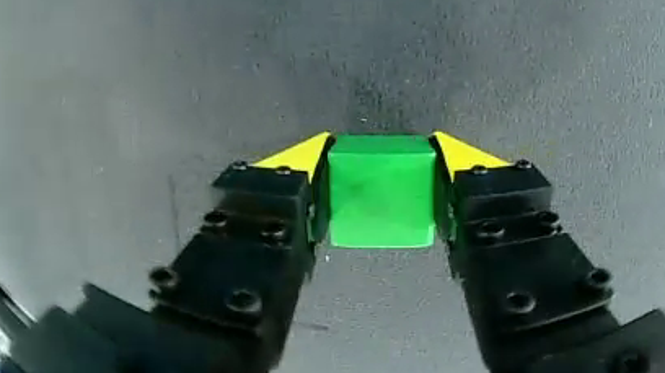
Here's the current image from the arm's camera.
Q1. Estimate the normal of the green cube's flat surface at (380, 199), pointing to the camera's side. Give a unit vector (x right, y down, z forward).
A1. x=-0.14, y=0.36, z=-0.92

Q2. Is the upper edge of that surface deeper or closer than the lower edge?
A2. Closer.

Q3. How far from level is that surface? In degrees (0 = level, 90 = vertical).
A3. 3 deg.

